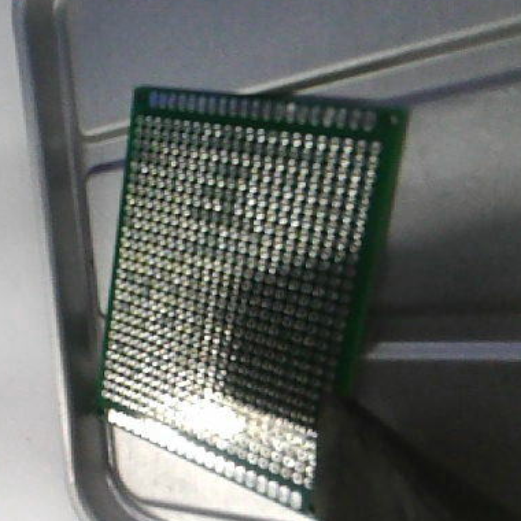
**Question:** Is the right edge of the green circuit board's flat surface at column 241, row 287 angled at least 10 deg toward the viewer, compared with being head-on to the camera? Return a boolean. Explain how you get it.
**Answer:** Normal (right, down, forward): [-0.46, 0.07, -0.89]
Result: true

